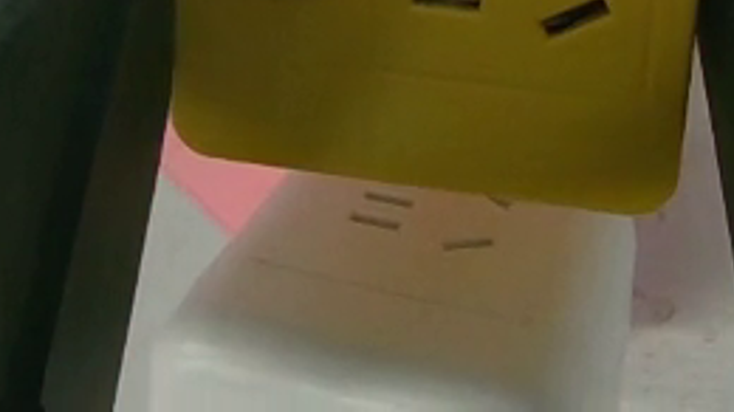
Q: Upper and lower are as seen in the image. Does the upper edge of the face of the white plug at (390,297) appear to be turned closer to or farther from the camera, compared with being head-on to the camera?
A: farther
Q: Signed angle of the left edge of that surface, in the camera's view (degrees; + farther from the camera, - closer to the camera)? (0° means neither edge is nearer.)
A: 0
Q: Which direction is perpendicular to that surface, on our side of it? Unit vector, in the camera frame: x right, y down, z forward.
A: (-0.01, -0.77, -0.63)
